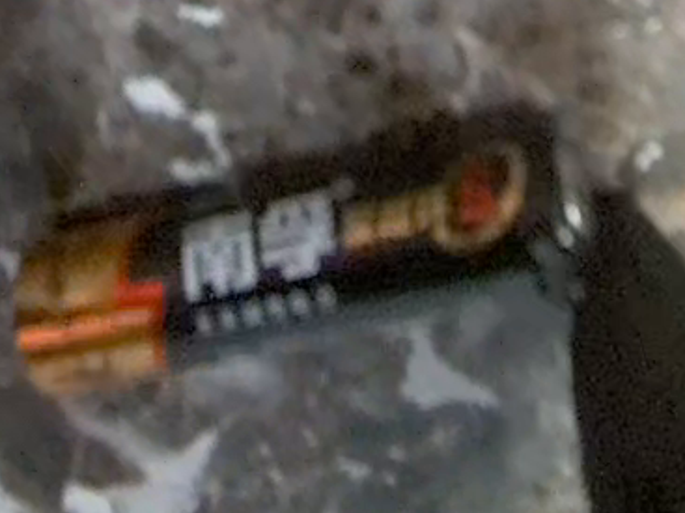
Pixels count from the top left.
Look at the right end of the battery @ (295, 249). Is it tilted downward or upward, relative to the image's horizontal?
up
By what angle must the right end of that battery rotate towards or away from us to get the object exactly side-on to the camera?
turn it 19 deg away from us
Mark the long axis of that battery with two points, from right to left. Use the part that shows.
(572, 176) and (14, 322)
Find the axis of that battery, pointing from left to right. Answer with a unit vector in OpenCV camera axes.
[0.93, -0.22, -0.28]
